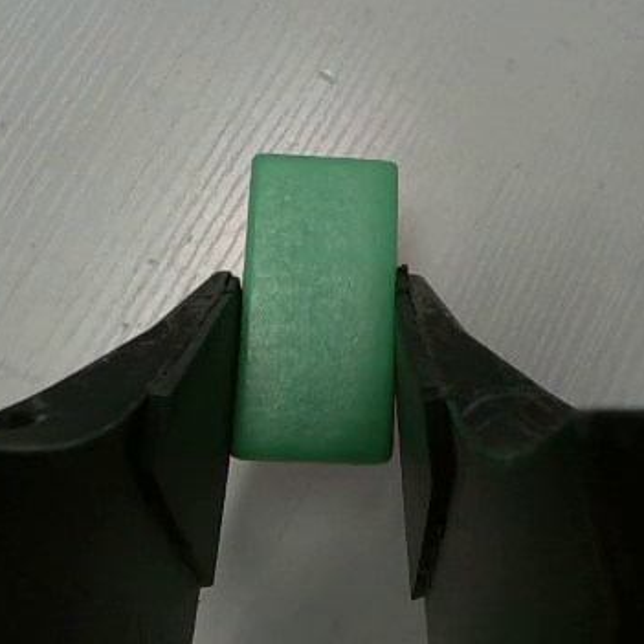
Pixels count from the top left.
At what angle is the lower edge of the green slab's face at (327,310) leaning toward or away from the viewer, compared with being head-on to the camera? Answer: Toward by 7 degrees.
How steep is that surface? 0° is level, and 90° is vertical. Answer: 4 degrees.
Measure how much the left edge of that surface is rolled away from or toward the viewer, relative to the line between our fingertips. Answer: Toward by 4 degrees.
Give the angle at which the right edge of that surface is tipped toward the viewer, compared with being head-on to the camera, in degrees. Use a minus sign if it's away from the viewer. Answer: -2
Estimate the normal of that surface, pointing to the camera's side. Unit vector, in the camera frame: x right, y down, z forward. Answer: [0.03, -0.10, -0.99]
